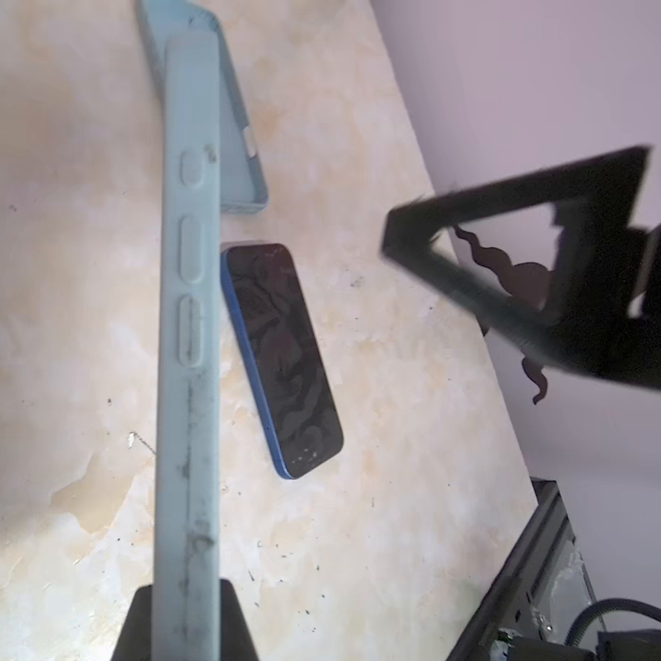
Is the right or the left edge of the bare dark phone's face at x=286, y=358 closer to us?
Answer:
the left edge
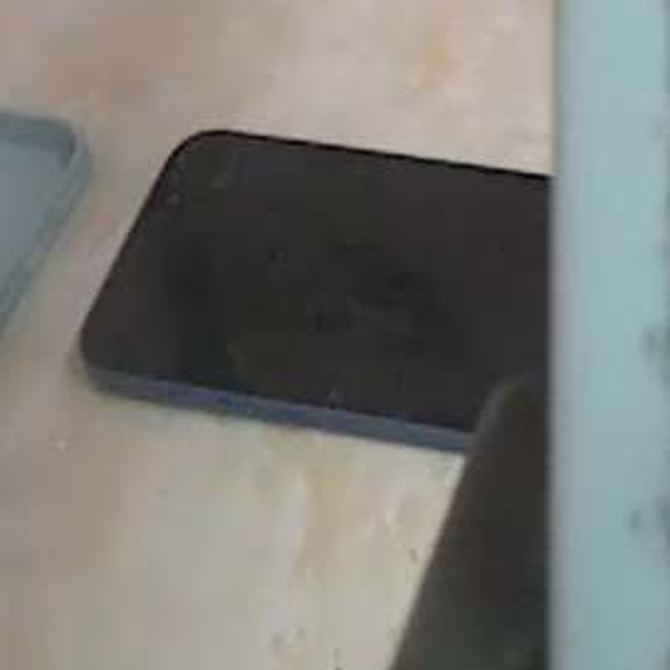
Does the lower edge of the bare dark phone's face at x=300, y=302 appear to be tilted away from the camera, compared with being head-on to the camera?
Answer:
nope
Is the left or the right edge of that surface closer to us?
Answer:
the right edge
